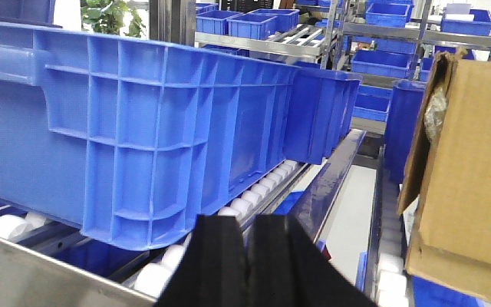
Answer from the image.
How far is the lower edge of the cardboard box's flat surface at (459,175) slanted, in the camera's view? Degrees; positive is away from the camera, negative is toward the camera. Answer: 9
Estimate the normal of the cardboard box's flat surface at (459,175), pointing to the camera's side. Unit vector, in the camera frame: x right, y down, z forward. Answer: [-0.43, 0.10, -0.90]
